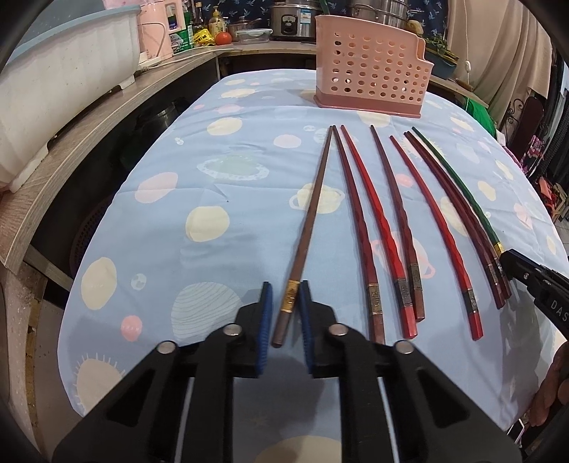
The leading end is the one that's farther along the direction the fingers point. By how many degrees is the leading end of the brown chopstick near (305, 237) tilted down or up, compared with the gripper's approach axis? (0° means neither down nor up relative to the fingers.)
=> 40° up
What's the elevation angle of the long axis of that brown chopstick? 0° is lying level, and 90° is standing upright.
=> 0°
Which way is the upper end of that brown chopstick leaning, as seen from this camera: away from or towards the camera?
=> Away
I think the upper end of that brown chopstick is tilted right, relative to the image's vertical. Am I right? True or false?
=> True
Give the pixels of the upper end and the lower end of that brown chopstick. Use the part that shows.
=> (331, 126) and (275, 347)
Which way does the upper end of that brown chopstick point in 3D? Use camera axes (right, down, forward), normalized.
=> (0.26, -0.79, 0.56)
